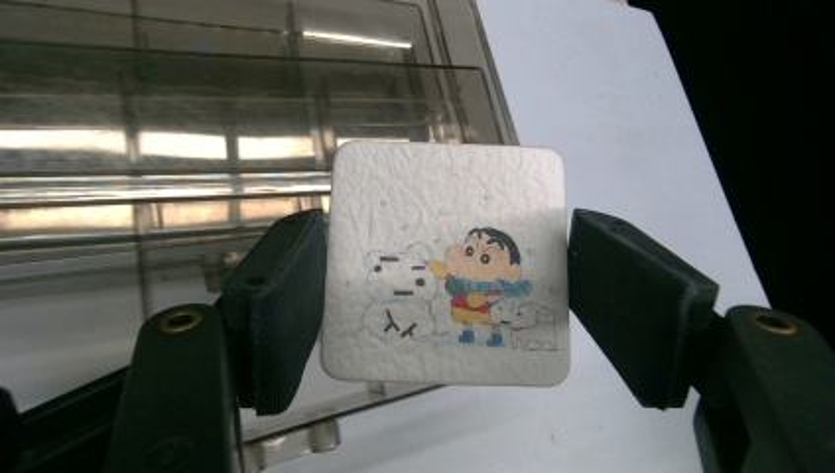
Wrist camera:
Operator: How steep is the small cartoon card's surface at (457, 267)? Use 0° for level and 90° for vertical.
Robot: 25°
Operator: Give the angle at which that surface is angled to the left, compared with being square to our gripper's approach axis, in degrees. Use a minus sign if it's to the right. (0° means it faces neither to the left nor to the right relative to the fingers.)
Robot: 0
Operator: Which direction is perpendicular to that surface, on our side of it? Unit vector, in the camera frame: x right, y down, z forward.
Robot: x=-0.01, y=-0.17, z=-0.99
